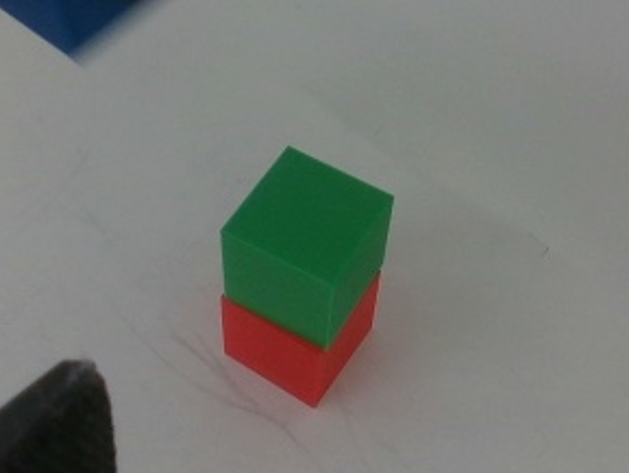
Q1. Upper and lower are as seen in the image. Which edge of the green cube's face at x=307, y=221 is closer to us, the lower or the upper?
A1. lower

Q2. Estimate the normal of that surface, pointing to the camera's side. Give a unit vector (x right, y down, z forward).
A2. [0.06, -0.56, -0.83]

